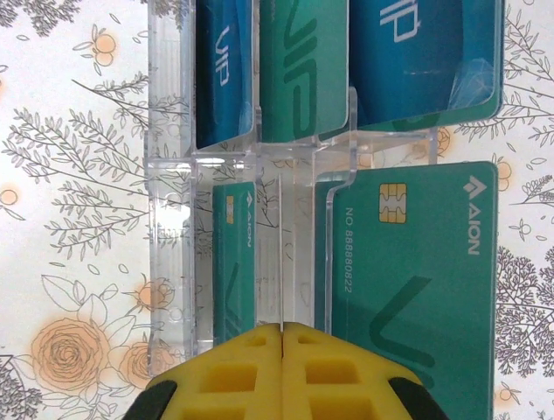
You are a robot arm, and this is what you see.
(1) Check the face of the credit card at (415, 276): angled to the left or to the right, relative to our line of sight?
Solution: Left
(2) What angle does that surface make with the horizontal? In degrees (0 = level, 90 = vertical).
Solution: 54°
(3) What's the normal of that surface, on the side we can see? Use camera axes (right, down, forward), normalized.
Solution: x=-0.77, y=0.02, z=-0.64
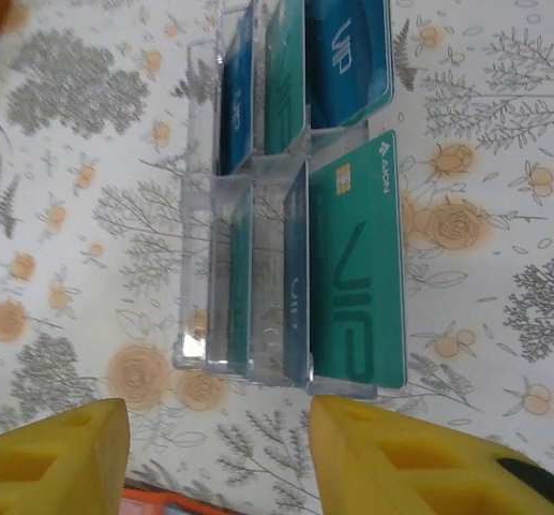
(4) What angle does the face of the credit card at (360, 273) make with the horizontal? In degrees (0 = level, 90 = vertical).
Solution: 53°
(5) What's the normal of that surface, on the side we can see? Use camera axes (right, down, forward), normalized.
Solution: x=-0.86, y=-0.10, z=-0.51
